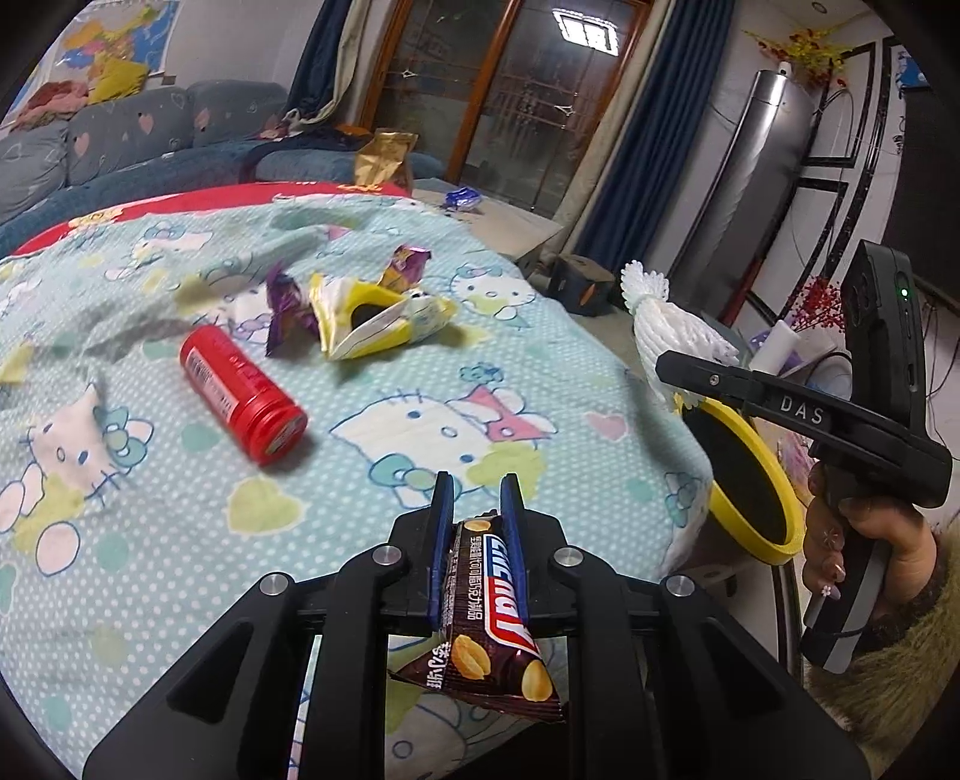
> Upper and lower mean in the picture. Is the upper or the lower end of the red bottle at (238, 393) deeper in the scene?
upper
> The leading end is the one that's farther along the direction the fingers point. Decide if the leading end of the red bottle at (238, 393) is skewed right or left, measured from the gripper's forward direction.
left
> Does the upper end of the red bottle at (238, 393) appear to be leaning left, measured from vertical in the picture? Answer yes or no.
yes
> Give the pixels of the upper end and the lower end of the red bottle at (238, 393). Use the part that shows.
(192, 330) and (289, 452)
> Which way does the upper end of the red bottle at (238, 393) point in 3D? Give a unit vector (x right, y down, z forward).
x=-0.79, y=-0.57, z=0.22
